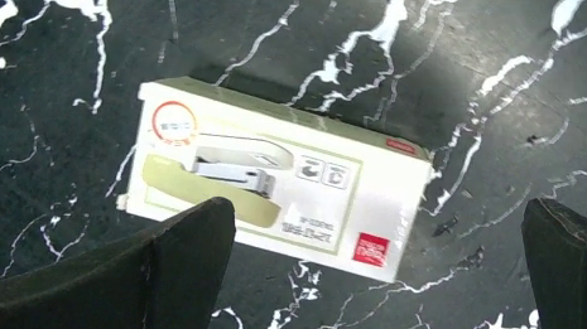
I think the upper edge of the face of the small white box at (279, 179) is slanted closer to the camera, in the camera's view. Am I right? yes
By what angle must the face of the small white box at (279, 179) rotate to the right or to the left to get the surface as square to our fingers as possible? turn it 1 degree to the left
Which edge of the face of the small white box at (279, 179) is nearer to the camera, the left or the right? the right edge
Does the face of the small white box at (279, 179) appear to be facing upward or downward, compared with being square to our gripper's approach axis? upward
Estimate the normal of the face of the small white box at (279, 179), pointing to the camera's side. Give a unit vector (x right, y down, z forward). (-0.17, 0.26, -0.95)
